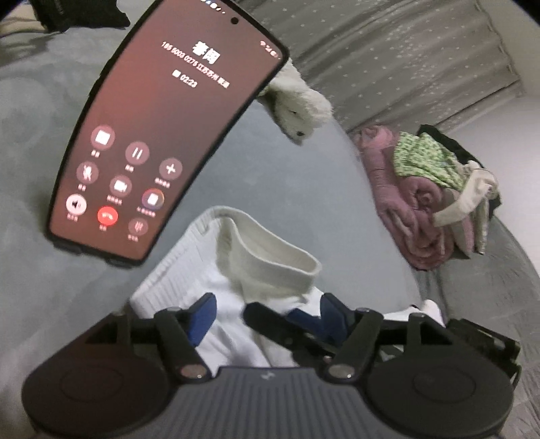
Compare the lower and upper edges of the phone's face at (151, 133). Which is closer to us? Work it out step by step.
Normal (right, down, forward): [0.42, 0.59, -0.70]
Result: Upper.

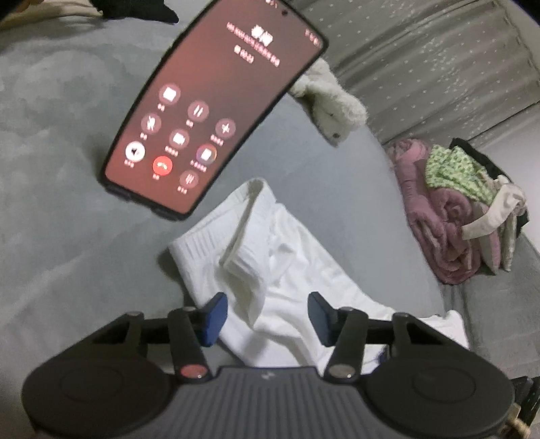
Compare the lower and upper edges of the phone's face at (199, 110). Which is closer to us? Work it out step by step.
Normal (right, down, forward): [0.29, 0.58, -0.76]
Result: Upper.

